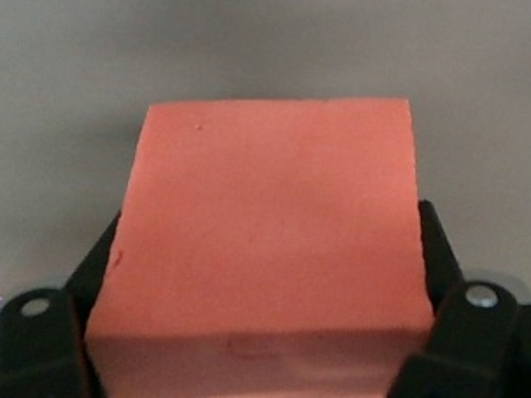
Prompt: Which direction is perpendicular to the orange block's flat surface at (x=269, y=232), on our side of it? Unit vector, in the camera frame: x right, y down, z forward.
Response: (-0.05, -0.66, -0.75)

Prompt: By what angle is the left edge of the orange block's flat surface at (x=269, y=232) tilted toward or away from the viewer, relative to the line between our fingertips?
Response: 1 degree toward

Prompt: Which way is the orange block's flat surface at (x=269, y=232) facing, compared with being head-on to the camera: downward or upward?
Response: up

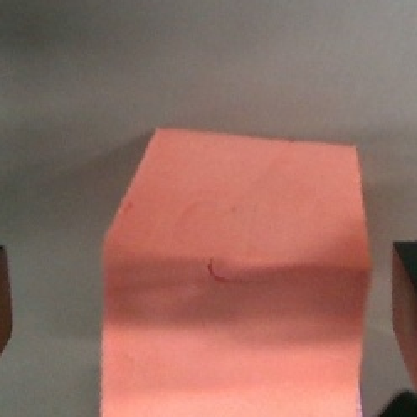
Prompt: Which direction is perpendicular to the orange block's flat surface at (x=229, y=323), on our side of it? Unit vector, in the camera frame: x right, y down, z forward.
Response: (-0.11, 0.44, -0.89)

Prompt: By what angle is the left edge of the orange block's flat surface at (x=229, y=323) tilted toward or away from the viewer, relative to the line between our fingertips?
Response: 4 degrees away

